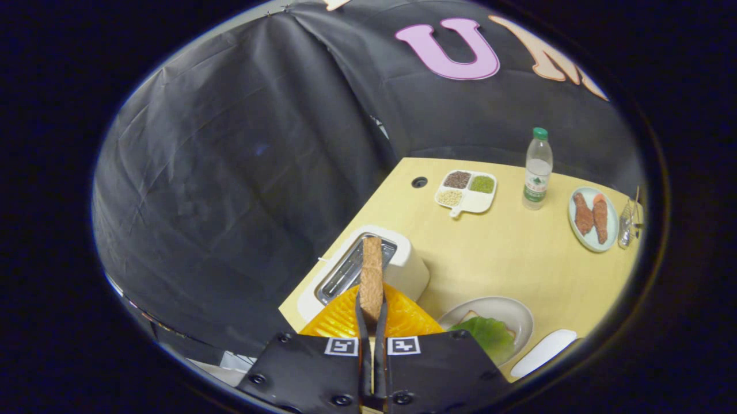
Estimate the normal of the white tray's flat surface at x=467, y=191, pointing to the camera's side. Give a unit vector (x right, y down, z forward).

(-0.45, -0.62, -0.64)

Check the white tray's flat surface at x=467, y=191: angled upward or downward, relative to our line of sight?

upward

